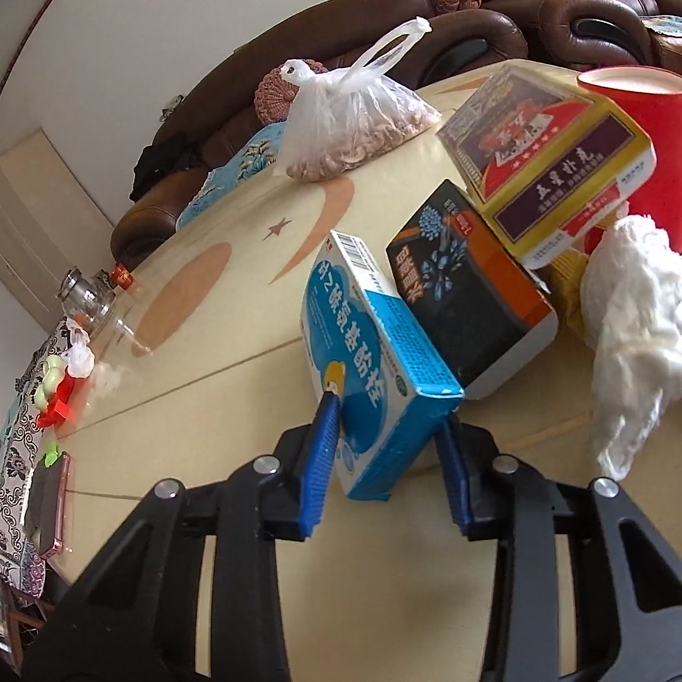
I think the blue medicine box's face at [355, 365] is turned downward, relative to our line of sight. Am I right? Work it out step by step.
Normal (right, down, forward): x=-0.87, y=-0.14, z=-0.47
Result: Nope

